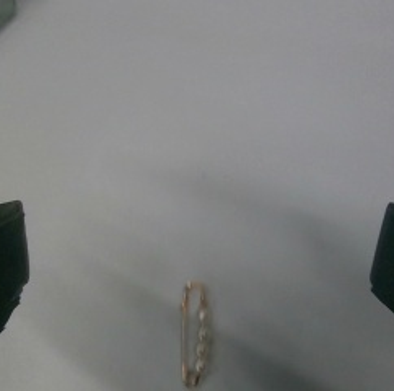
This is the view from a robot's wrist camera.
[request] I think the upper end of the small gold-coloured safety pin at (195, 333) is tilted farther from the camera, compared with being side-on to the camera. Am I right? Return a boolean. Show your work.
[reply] Ends: upper (193, 282); lower (198, 388)
Axis, lower to upper (right, down, forward): x=-0.05, y=-0.84, z=0.53
Result: True
